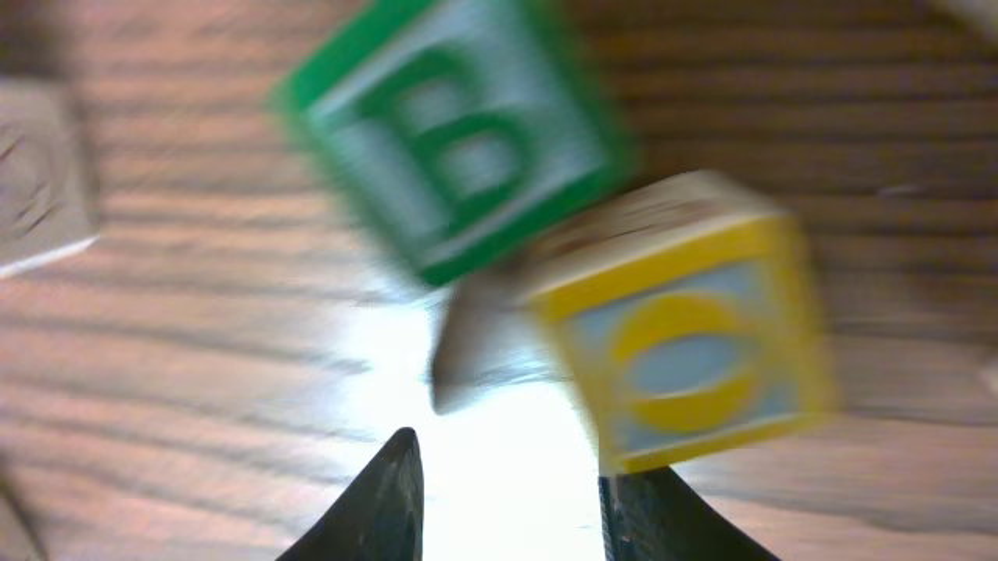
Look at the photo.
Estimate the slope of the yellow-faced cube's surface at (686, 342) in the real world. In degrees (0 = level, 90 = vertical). 3 deg
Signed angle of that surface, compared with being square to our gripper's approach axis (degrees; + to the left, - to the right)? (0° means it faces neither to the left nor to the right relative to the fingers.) 7
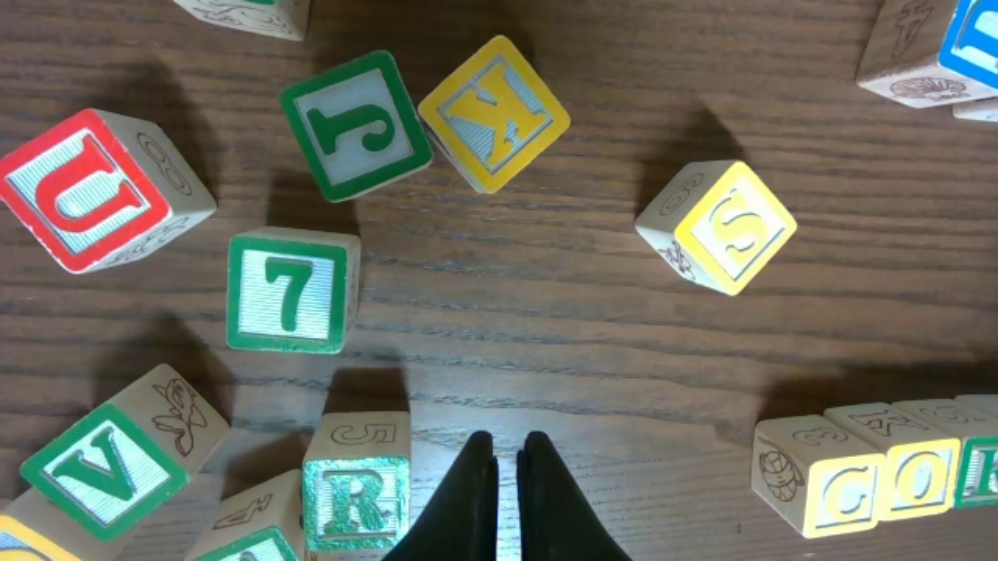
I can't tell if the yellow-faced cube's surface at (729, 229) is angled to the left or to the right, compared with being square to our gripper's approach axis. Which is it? to the right
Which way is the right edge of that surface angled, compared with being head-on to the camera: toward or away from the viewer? away from the viewer
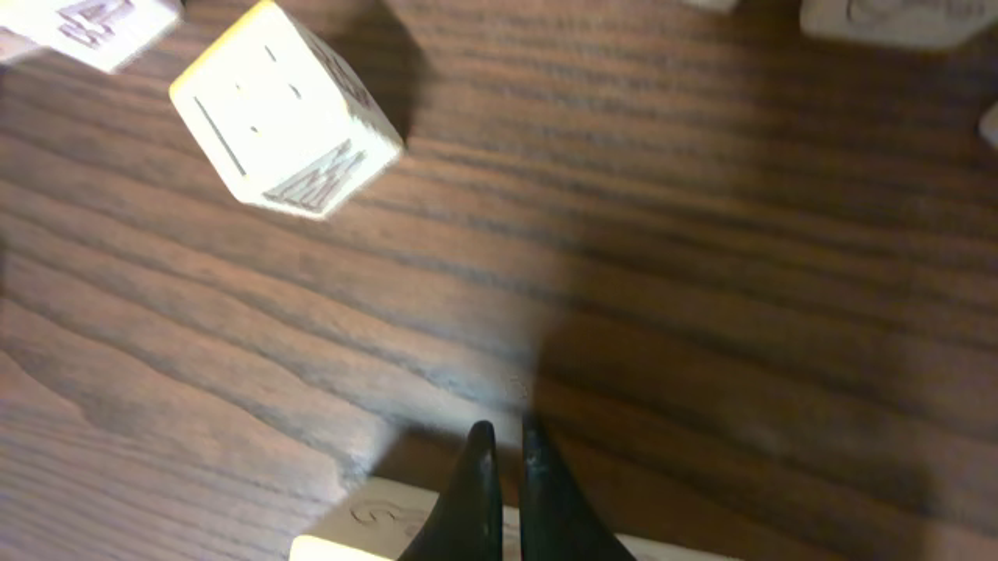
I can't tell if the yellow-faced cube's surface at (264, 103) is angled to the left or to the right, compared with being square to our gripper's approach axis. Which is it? to the left
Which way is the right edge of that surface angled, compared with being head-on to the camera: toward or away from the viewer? toward the viewer
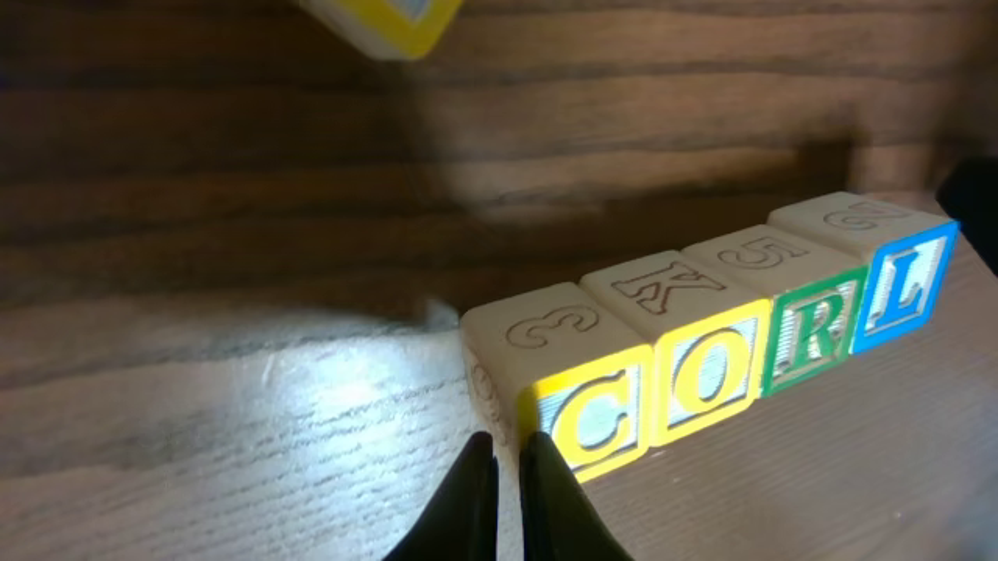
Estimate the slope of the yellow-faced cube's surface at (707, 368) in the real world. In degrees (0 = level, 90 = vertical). 2 deg
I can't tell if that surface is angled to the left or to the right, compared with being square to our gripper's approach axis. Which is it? to the right
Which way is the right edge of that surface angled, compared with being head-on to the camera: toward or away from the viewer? away from the viewer
